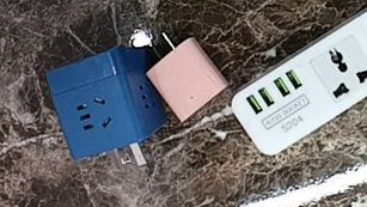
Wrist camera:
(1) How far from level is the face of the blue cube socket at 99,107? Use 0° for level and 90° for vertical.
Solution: 0 degrees.
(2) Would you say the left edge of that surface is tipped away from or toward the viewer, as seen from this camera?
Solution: Away from the viewer.
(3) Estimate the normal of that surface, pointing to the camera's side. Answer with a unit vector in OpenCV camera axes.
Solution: (-0.24, 0.17, -0.96)
